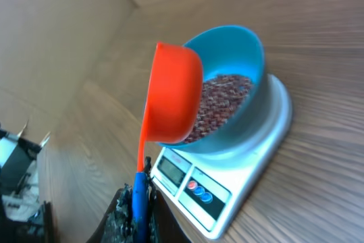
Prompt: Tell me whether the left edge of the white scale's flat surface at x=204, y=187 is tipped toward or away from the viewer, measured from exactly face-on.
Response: Away

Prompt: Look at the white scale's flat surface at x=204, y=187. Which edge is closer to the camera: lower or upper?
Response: The lower edge

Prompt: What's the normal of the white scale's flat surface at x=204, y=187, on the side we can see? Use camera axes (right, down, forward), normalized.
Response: [-0.65, -0.36, -0.66]

